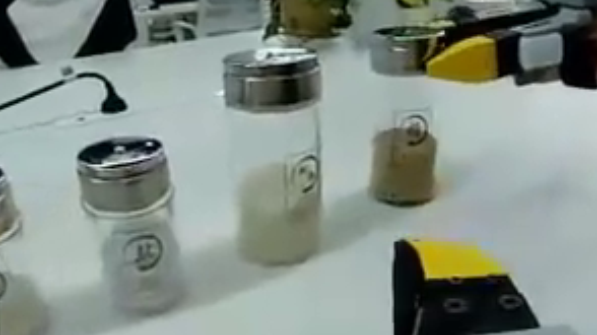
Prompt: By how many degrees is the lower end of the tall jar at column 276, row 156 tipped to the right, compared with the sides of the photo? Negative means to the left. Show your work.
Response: Ends: lower column 280, row 264; upper column 268, row 47
Result: 3

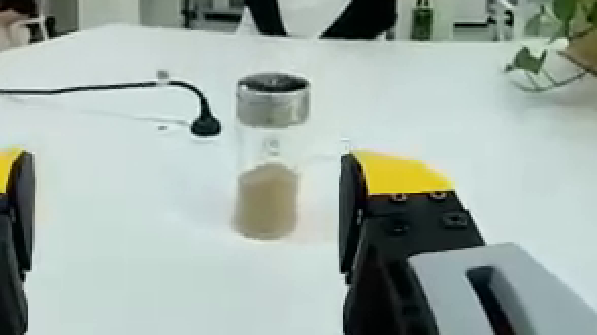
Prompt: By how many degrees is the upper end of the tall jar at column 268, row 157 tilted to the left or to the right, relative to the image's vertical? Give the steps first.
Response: Ends: upper column 273, row 74; lower column 261, row 238
Result: To the right by 4°

